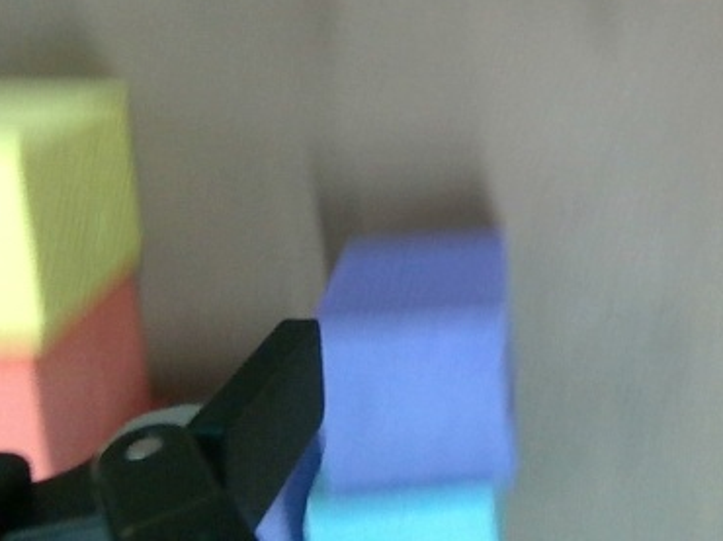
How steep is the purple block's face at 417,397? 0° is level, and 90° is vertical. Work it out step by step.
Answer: Normal (right, down, forward): (-0.11, 0.35, -0.93)
Up: (-0.19, 0.43, -0.88)
Result: 7°
